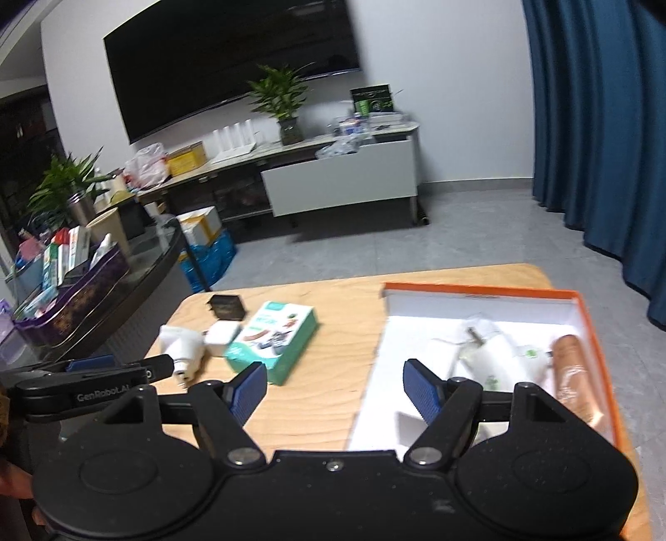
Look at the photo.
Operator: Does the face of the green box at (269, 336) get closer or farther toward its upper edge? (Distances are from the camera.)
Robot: Farther
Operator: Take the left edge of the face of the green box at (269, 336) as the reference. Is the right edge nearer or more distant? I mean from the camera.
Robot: Nearer
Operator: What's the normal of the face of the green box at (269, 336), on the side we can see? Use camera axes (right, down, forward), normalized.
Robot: (-0.18, -0.83, -0.53)
